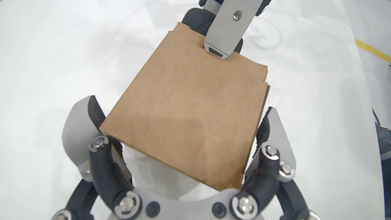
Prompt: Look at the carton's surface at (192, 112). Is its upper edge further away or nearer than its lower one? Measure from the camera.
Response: Further away.

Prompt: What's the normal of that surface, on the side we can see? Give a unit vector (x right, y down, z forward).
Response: (0.24, -0.34, -0.91)

